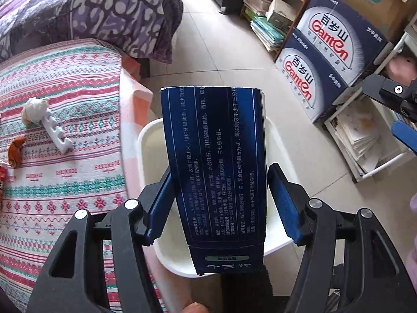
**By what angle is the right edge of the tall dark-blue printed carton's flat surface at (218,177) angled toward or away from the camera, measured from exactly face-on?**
2° toward.

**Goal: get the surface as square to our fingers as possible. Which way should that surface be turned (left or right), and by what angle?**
Turn it 1° right.

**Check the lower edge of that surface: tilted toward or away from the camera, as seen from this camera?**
Away.

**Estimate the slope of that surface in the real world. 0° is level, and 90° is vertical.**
40°.

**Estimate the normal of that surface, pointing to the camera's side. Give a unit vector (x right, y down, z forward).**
x=-0.08, y=0.27, z=-0.96

